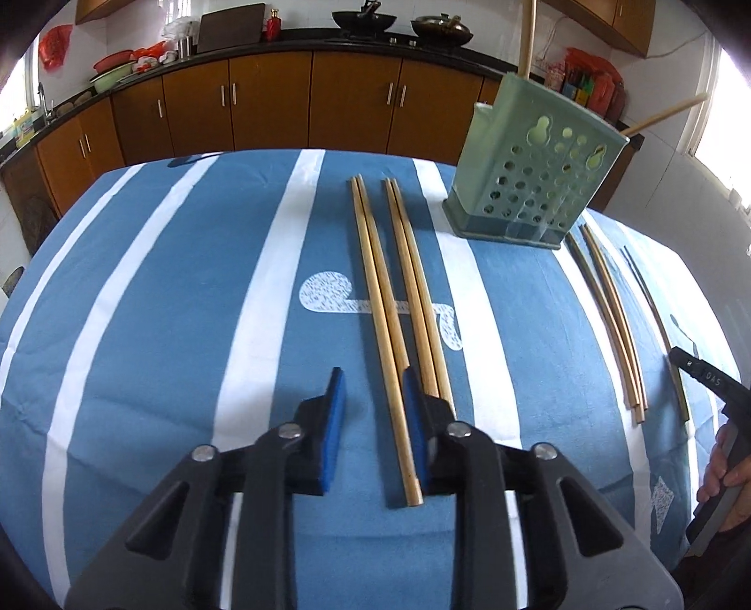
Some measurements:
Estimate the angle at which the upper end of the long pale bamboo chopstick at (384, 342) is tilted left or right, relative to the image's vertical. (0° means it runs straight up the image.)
11 degrees left
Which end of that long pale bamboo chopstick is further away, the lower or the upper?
Upper
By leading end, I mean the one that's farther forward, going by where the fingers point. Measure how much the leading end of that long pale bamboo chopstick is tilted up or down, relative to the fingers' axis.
38 degrees up
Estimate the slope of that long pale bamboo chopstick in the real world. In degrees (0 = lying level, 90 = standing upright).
0 degrees
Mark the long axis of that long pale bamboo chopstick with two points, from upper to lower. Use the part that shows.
(352, 178) and (415, 506)
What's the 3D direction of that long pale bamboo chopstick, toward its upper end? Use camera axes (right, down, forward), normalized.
[-0.15, -0.80, 0.59]
